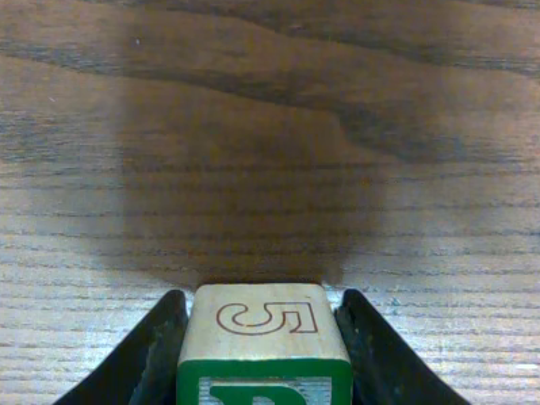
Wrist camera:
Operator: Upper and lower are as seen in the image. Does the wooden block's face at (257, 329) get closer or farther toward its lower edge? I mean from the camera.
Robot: Closer
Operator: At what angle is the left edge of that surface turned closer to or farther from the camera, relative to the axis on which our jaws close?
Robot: 2° farther
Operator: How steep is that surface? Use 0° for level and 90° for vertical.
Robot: 88°
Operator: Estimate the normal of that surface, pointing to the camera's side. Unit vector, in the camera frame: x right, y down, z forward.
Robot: [-0.02, -0.96, -0.27]
